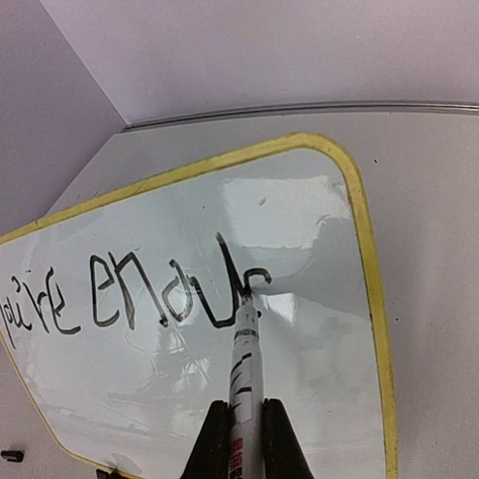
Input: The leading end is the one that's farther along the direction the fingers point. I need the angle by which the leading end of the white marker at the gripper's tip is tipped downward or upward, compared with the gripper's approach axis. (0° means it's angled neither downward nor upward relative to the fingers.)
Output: Downward by 7°.
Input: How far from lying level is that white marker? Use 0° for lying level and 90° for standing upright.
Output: 26°.
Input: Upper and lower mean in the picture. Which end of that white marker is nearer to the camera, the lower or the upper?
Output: The lower end.
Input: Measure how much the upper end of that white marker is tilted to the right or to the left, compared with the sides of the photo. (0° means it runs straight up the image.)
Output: 0°.
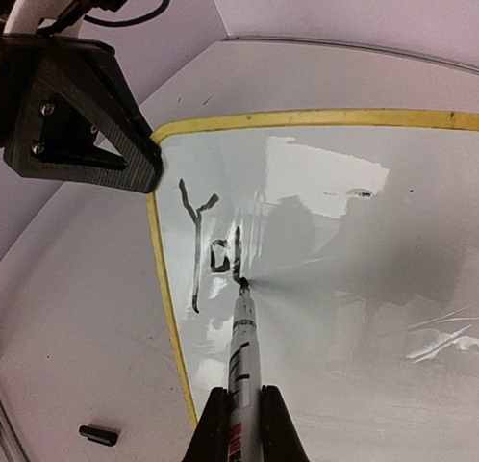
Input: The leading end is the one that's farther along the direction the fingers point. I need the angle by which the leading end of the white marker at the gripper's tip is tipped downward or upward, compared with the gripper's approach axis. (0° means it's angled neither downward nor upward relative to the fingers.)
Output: 0°.
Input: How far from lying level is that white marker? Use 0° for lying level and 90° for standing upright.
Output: 28°.
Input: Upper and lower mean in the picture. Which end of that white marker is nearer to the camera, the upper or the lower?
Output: The lower end.
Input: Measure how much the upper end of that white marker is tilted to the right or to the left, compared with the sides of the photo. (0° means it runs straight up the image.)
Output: 0°.
